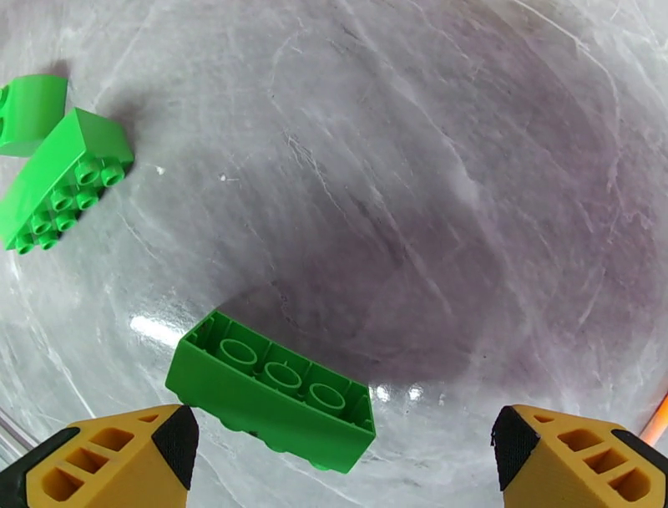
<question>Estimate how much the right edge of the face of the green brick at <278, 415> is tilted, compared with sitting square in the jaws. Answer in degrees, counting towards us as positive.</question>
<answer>-2</answer>
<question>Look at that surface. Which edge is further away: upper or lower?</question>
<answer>lower</answer>
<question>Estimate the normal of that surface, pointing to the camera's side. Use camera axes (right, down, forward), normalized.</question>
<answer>[0.00, 0.12, -0.99]</answer>
